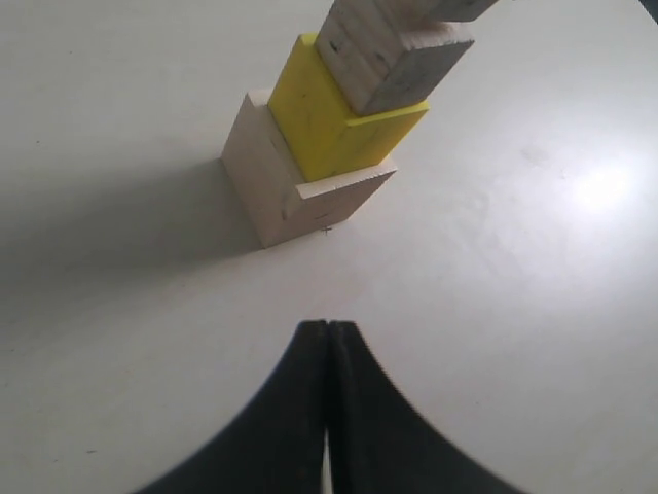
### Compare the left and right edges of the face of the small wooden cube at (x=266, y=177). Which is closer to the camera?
The right edge

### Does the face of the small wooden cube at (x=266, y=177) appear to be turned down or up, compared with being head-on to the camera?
Down

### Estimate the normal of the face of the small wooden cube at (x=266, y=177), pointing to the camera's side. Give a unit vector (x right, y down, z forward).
(-0.80, 0.30, -0.52)

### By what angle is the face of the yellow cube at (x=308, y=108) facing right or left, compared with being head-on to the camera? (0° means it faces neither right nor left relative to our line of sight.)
55 deg left

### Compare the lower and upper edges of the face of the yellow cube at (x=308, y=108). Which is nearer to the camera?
The upper edge

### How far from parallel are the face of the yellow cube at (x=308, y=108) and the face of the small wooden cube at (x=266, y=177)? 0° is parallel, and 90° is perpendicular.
2 deg

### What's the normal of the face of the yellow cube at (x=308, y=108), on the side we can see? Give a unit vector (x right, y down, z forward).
(-0.79, 0.29, -0.54)

